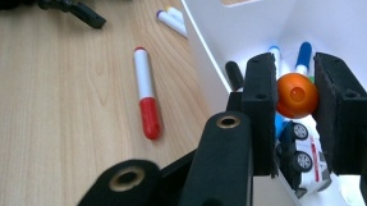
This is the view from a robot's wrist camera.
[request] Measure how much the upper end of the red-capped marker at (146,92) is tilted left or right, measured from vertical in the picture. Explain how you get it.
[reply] Ends: upper (139,46); lower (152,139)
Result: 8° left
